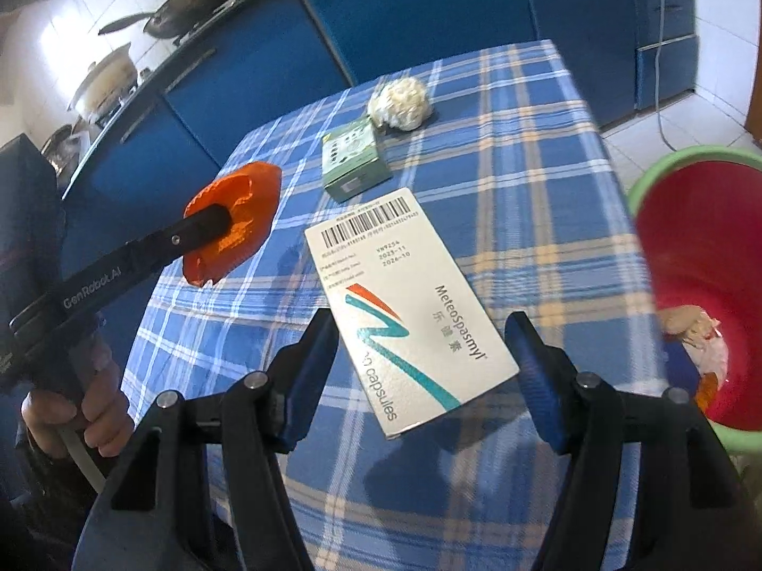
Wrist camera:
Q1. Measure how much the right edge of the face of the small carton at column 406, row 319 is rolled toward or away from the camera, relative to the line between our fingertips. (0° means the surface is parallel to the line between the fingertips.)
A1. toward the camera by 5 degrees

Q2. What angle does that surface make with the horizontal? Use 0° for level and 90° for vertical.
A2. 19 degrees

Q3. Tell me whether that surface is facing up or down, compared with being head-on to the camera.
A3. up

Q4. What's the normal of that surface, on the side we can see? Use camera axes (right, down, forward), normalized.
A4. (-0.19, -0.37, -0.91)

